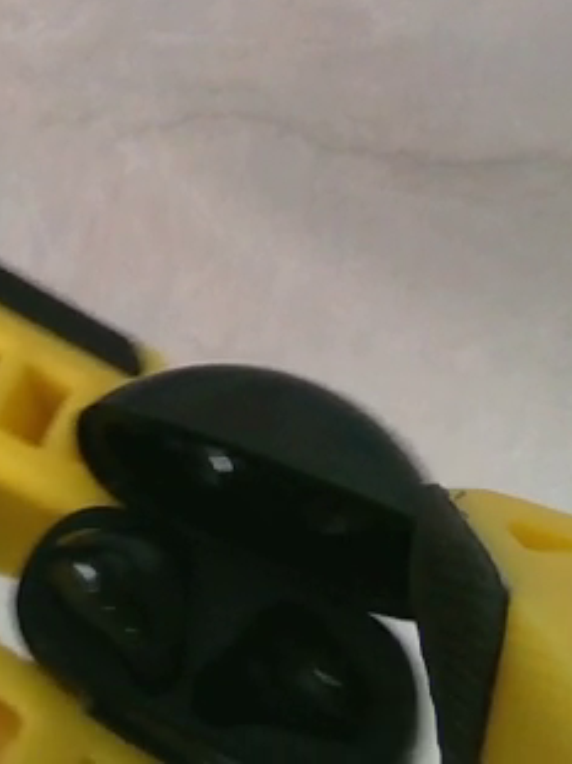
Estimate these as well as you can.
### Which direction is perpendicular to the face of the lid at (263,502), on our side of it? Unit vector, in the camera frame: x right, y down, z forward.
x=-0.36, y=0.55, z=-0.75

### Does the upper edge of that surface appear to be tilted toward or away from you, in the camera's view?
toward

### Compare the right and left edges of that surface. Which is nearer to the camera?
right

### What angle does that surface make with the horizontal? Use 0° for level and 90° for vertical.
50°

